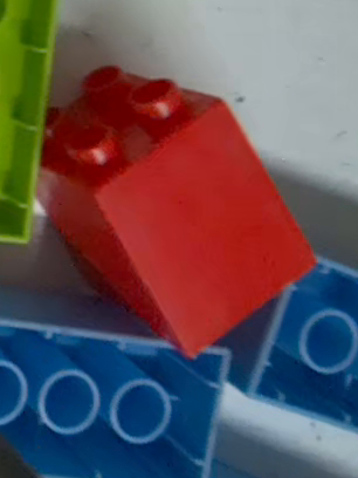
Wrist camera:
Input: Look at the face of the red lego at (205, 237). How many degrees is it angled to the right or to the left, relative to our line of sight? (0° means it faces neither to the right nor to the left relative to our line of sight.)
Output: 39 deg right
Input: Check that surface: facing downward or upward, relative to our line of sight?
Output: down
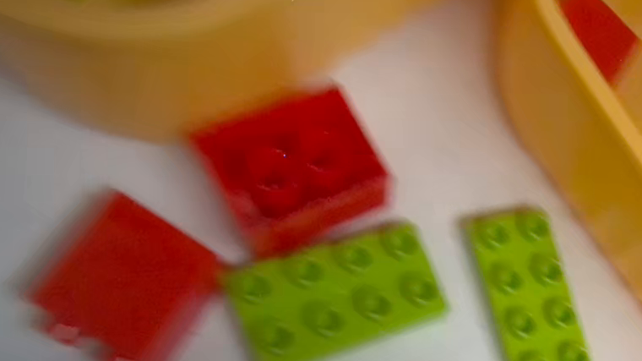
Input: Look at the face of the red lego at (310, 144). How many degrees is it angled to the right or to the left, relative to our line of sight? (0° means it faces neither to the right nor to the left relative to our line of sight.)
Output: 4 deg right
